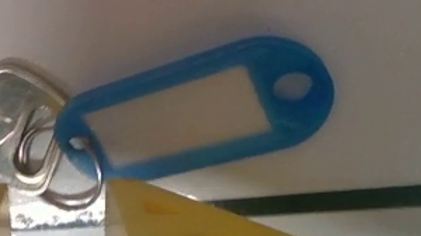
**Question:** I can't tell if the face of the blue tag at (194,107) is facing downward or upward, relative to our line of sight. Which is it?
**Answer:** Downward

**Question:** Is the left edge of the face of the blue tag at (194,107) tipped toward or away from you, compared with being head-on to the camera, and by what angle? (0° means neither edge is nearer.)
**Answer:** Away from me by 7 deg

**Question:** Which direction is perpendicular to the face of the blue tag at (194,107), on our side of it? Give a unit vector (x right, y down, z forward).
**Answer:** x=-0.08, y=0.38, z=-0.92

